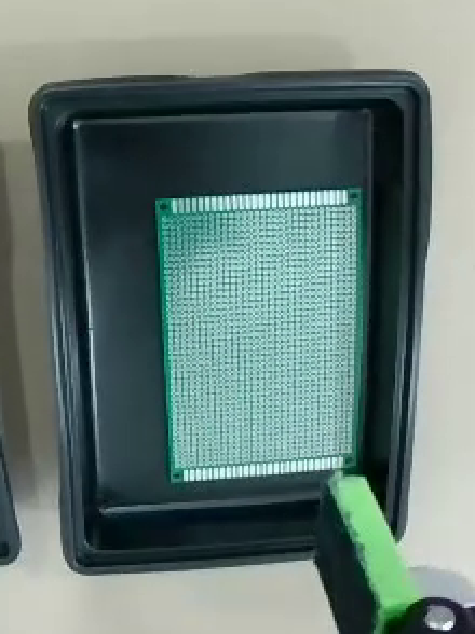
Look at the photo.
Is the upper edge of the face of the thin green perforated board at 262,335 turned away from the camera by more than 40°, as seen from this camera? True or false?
False
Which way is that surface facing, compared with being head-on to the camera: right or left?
Right
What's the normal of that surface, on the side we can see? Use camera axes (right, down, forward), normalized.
[0.15, 0.30, -0.94]
